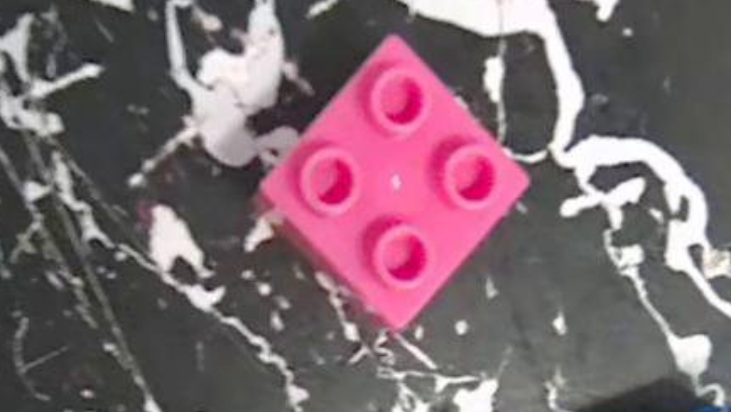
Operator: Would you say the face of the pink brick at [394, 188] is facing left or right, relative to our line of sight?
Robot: Right.
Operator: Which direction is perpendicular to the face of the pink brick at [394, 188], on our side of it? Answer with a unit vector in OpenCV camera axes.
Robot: x=0.18, y=-0.11, z=-0.98
